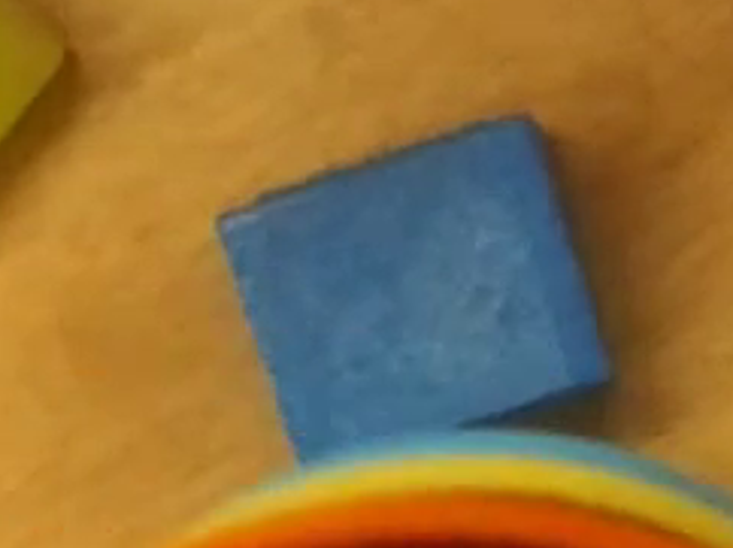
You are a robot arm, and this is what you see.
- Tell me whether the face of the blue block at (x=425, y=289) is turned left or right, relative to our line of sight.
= Left.
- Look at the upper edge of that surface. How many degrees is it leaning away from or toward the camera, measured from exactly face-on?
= Away by 1 degree.
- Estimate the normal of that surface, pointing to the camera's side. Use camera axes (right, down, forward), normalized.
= [-0.20, -0.02, -0.98]
